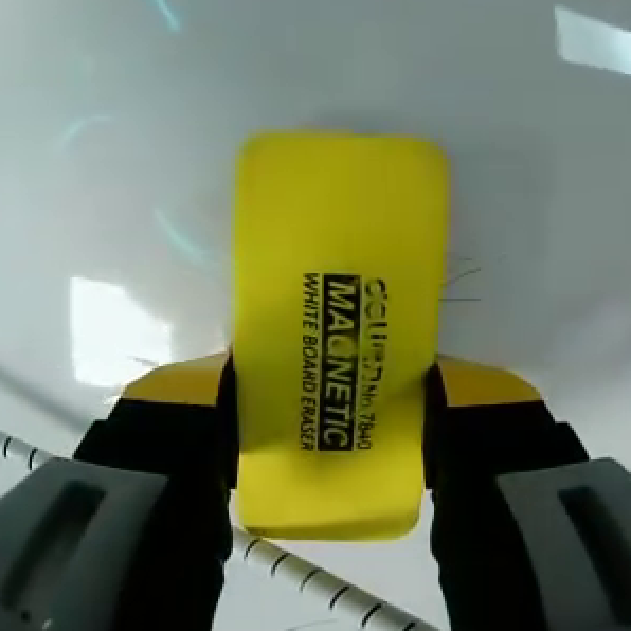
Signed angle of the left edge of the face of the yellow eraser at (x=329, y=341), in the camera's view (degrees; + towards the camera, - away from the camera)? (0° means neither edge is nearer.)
1
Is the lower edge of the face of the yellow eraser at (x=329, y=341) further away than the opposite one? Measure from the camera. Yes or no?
Yes.
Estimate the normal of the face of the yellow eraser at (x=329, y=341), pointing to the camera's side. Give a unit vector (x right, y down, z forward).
x=-0.01, y=0.23, z=-0.97
